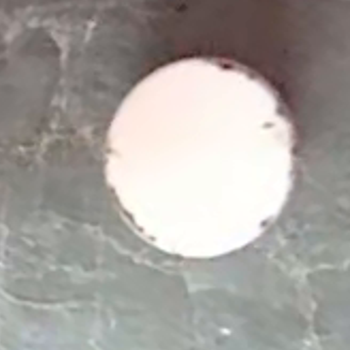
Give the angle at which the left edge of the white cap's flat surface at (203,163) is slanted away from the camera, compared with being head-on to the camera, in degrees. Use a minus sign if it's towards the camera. 2
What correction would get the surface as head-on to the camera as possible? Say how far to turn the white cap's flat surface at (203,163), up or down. turn it 1 degree up
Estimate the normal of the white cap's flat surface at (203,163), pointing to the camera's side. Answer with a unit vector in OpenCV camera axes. (-0.06, 0.03, -1.00)
